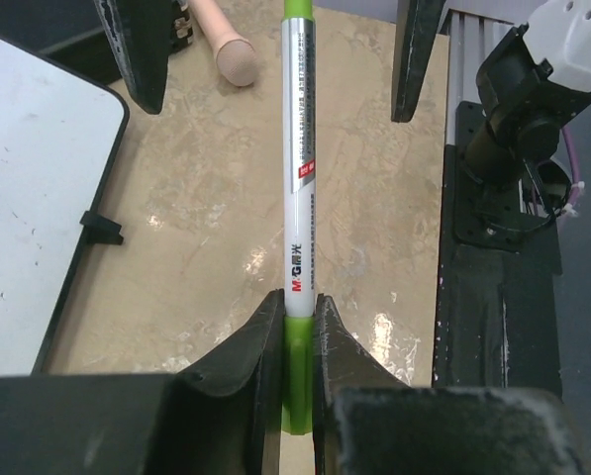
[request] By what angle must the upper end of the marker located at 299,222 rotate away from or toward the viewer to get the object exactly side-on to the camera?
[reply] Turn it away from the viewer by 1°
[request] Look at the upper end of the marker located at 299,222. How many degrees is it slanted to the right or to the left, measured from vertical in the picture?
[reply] 0°
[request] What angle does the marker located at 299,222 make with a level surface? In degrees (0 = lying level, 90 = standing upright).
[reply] 31°
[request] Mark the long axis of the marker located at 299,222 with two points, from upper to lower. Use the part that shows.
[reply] 300,0 and 300,433
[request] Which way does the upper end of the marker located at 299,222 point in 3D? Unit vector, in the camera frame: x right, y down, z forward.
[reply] [0.00, -1.00, -0.06]
